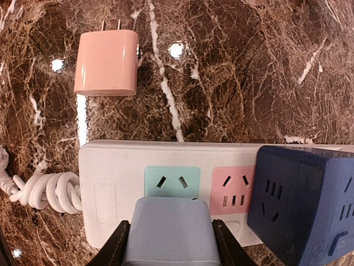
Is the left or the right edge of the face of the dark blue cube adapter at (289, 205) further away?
left

